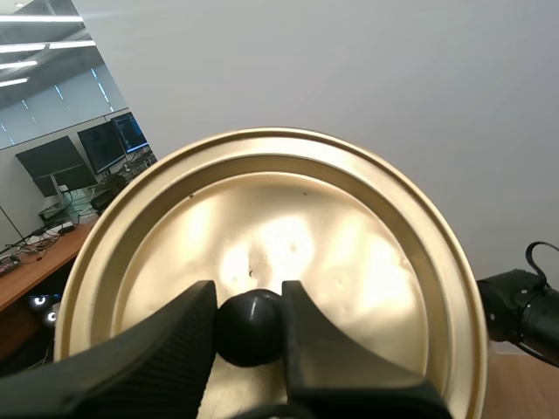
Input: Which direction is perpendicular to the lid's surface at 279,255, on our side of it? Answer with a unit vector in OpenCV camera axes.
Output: (-0.13, -0.30, -0.95)
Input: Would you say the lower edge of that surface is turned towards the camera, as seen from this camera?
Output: yep
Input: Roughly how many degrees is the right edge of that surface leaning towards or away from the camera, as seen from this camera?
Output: towards by 7°
